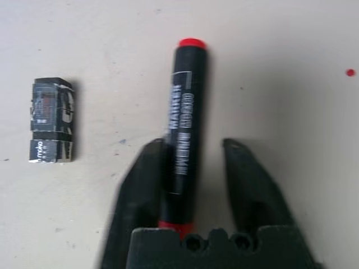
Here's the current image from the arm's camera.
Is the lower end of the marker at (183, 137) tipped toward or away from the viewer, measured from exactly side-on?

toward the viewer

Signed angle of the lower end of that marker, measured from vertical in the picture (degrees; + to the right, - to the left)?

-4

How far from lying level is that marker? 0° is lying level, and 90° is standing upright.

4 deg

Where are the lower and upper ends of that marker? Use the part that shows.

(176, 237) and (190, 38)

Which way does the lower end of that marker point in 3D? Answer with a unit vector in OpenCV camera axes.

(-0.07, 0.98, -0.16)

